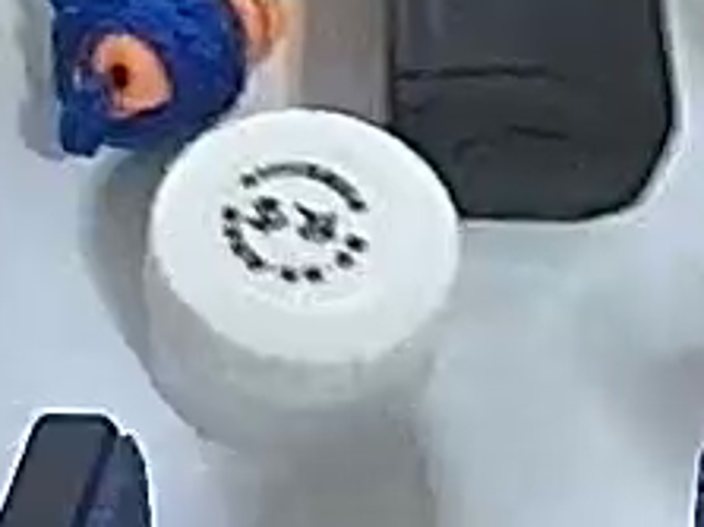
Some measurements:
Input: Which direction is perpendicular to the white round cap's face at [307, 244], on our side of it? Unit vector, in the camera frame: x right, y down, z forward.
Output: (0.08, -0.52, -0.85)
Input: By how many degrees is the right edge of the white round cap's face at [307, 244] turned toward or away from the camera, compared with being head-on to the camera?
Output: away by 4°
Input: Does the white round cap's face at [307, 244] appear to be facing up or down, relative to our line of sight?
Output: up
